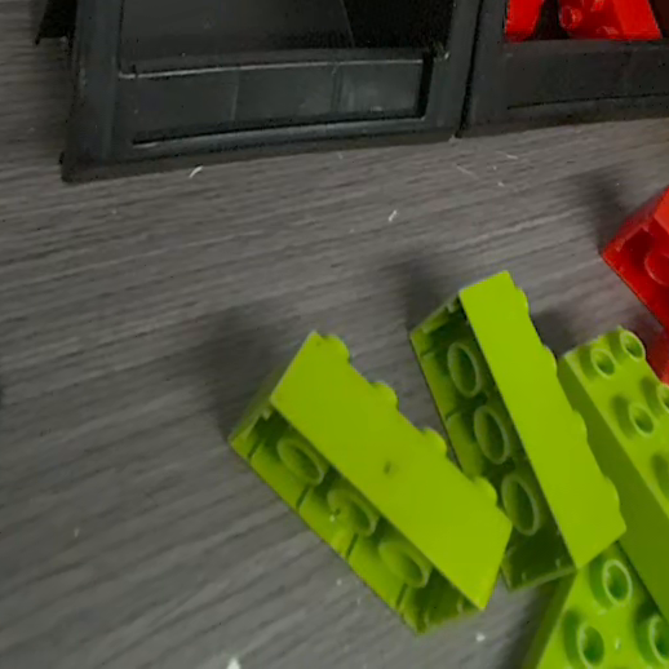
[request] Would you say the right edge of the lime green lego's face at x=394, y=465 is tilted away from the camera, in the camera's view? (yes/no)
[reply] Yes
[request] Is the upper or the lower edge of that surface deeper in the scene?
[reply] Upper
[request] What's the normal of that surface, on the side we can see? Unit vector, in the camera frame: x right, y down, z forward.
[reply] [0.38, -0.30, -0.88]
